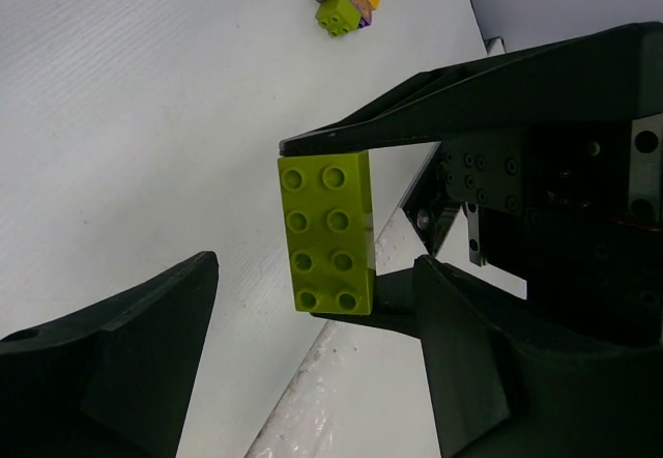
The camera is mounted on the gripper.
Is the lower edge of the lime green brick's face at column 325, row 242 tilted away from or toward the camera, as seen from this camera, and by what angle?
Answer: 20° away.
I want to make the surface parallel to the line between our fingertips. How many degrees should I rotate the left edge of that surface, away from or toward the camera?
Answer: Turn it 12° toward the camera.
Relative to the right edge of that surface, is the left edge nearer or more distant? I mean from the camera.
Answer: More distant.
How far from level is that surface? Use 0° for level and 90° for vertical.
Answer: 56°.
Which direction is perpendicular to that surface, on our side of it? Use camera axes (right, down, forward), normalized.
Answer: [-0.20, 0.30, -0.93]
